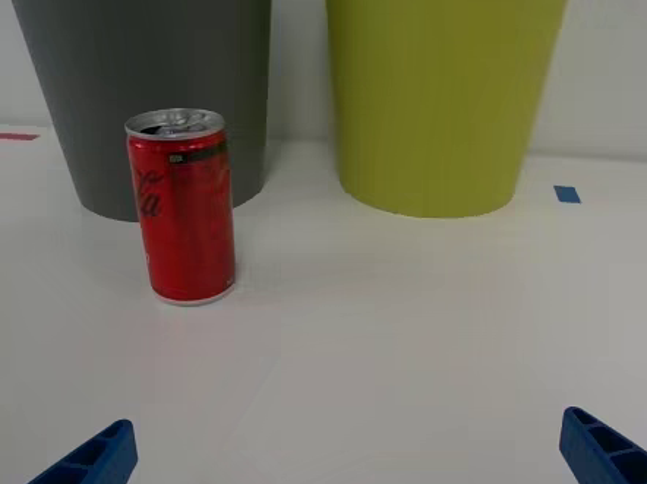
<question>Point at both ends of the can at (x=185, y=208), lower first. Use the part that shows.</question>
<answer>(x=194, y=304) and (x=176, y=109)</answer>
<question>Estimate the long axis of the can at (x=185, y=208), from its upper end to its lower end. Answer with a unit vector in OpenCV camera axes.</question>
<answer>[-0.03, 0.90, 0.44]</answer>
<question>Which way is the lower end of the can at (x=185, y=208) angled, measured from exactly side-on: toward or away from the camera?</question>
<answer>Away</answer>
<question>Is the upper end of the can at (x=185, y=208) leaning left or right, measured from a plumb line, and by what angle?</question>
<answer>2° right</answer>
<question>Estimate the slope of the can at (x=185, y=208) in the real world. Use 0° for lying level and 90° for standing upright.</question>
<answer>88°</answer>
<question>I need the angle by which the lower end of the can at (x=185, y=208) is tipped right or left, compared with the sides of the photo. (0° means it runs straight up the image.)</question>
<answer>5° right</answer>
